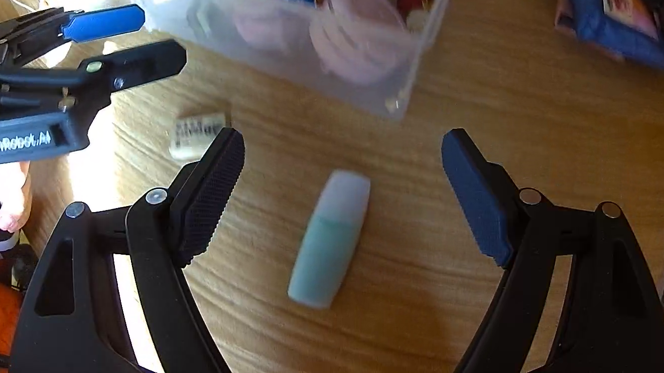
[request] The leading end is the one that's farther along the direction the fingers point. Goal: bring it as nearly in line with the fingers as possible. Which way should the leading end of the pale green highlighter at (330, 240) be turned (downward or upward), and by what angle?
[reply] Turn it down by 34°
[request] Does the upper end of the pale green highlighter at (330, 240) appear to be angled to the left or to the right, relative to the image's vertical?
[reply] Right
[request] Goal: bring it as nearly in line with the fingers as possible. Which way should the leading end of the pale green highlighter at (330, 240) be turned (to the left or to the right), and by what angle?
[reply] Turn it left by 21°
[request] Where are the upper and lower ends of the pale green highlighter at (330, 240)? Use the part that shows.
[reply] (353, 172) and (305, 306)
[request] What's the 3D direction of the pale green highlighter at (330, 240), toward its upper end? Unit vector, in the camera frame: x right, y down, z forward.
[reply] [0.32, -0.91, 0.26]
